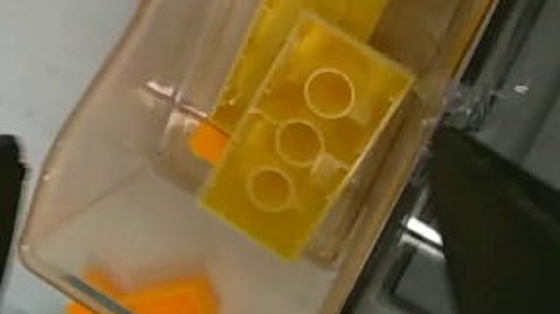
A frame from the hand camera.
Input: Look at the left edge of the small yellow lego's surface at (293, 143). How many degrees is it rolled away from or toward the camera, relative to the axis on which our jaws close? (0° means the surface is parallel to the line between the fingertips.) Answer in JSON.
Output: {"direction": "away", "degrees": 18}
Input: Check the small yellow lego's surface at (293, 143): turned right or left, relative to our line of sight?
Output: Left
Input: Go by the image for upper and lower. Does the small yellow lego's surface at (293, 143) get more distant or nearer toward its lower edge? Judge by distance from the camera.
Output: More distant
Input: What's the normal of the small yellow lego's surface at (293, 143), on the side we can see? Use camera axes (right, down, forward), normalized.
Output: x=-0.28, y=0.38, z=-0.88
